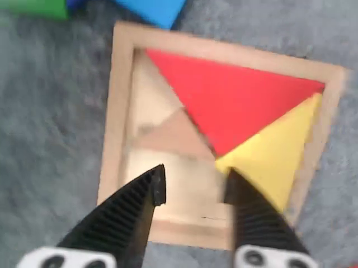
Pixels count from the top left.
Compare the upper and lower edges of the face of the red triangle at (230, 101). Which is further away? lower
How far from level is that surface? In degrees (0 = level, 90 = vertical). 1 deg
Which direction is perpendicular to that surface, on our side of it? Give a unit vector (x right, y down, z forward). x=0.06, y=0.29, z=-0.96
